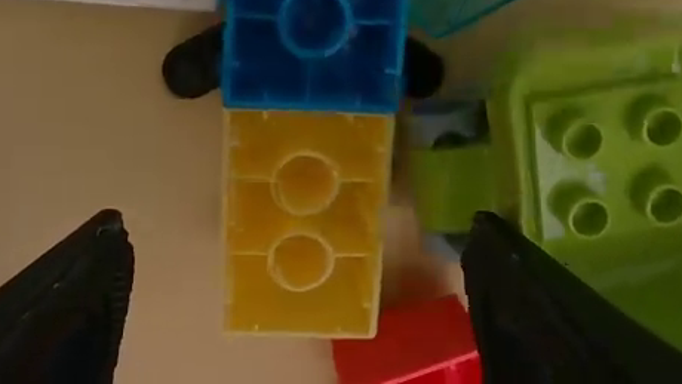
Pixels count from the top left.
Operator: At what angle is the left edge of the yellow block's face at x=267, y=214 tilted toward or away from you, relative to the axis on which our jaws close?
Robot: toward me by 1 deg
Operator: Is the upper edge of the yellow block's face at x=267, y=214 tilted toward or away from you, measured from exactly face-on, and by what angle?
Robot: toward me by 29 deg
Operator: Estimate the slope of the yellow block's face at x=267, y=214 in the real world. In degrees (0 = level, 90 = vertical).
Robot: 4 deg
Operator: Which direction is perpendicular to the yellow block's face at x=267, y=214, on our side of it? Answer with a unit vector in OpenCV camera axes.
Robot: (0.08, 0.45, -0.89)
